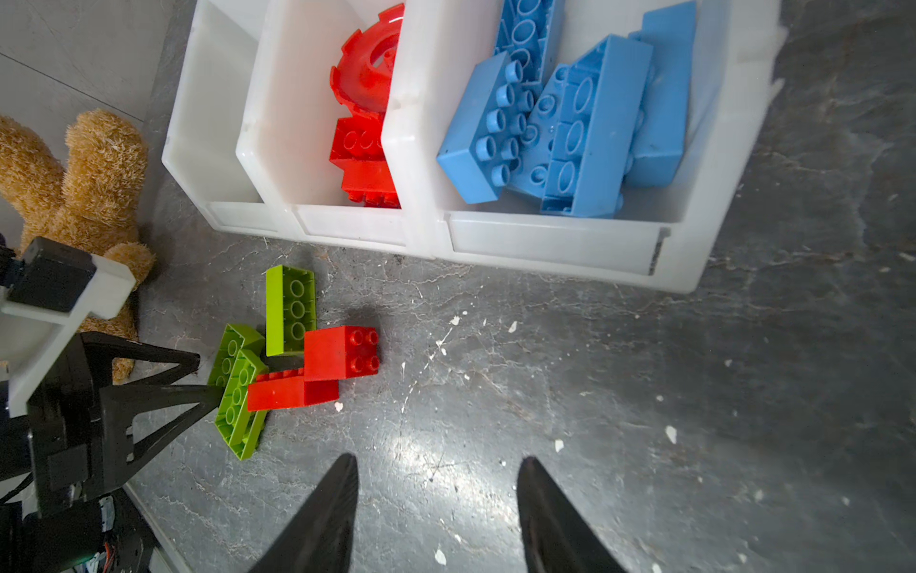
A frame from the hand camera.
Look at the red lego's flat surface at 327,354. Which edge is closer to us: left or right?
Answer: The right edge.
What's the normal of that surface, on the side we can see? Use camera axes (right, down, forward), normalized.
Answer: [-0.43, -0.13, -0.89]
